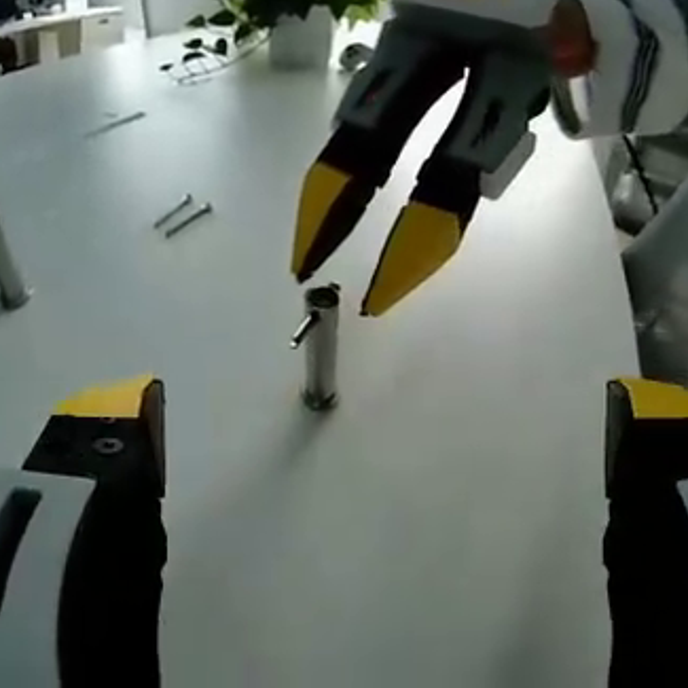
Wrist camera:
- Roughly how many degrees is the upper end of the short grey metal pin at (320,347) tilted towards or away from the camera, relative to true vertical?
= Towards by 1 deg
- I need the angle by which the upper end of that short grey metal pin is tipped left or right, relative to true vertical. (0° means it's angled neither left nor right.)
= Left by 1 deg
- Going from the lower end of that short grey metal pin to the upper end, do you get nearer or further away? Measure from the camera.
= Nearer
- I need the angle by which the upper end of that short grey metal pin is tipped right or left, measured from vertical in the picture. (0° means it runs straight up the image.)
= 0 deg
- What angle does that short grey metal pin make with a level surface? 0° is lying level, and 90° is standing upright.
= 89 deg
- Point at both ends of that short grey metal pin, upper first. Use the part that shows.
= (321,284) and (320,409)
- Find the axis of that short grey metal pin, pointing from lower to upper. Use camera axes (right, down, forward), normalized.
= (0.04, -0.69, -0.72)
